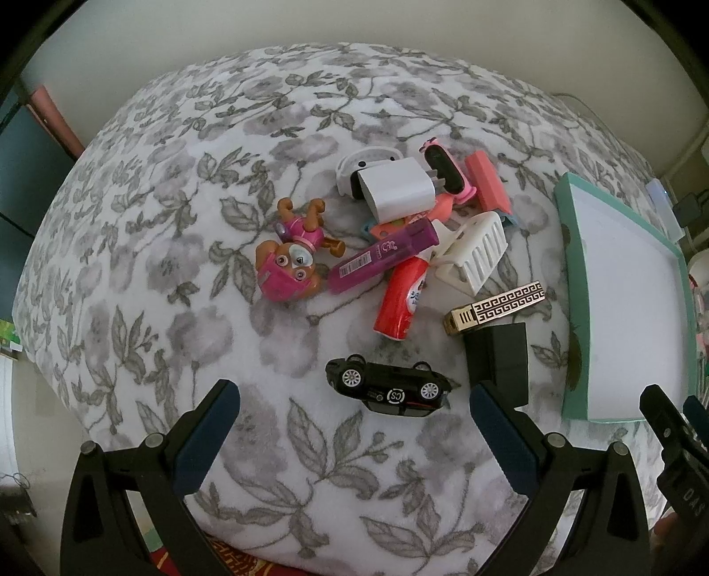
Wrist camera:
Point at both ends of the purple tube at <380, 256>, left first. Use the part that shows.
<327, 286> and <433, 227>

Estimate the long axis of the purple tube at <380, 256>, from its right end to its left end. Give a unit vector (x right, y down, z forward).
[-0.75, 0.40, 0.52]

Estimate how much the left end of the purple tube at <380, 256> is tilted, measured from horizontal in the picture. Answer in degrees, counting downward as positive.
29

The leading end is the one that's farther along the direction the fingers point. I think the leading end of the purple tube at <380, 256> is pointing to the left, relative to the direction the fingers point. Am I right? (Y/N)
Y

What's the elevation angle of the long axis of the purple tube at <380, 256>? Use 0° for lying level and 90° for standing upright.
37 degrees

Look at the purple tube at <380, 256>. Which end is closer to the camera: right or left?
the right end

